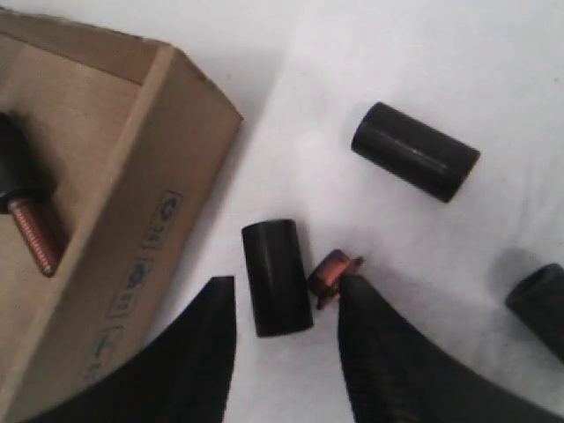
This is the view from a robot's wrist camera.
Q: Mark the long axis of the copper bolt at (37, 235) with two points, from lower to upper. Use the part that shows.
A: (57, 273) and (17, 197)
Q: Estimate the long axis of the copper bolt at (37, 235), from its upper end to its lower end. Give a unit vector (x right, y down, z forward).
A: x=0.56, y=0.81, z=-0.20
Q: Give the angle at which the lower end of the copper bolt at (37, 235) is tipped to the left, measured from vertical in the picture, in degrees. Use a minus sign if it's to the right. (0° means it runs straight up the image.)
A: -28
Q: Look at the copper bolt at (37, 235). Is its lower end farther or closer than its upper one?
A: Closer.
